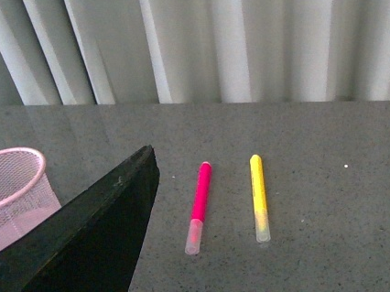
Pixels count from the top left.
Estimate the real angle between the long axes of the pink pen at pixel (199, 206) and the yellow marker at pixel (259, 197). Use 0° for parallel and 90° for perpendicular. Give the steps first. Ends: upper (206, 162); lower (191, 255)
Axis, lower to upper (right, down, forward): [0.13, -0.67, 0.73]
Other ends: upper (255, 155); lower (263, 241)
Other axis, lower to upper: [0.06, -0.67, 0.74]
Result: 4°
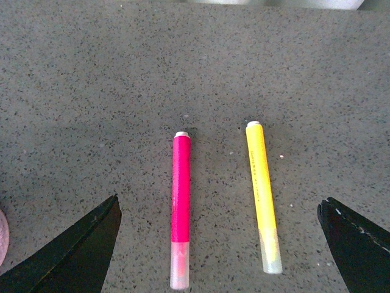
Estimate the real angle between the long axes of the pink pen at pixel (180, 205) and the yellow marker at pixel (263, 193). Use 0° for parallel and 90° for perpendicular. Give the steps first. Ends: upper (182, 132); lower (179, 289)
Axis, lower to upper (right, down, forward): [0.01, -0.97, 0.26]
Other ends: upper (253, 121); lower (272, 273)
Other axis, lower to upper: [-0.07, -0.97, 0.24]
Result: 4°
